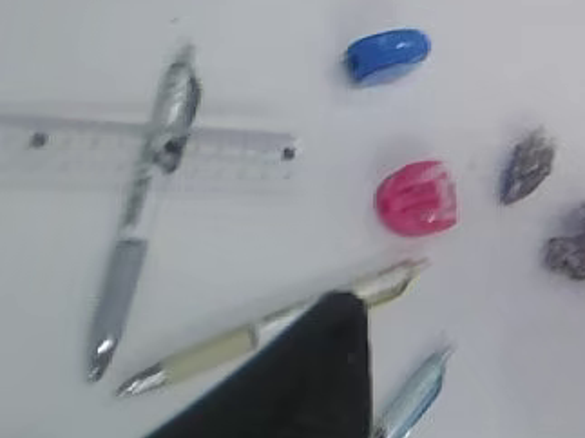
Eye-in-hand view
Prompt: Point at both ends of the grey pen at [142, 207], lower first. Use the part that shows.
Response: [89, 380] and [191, 46]

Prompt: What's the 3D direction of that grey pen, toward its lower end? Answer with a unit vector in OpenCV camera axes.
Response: [-0.18, 0.93, -0.31]

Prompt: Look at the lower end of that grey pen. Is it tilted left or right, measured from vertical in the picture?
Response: left

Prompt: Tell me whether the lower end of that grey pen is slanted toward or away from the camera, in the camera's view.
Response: toward

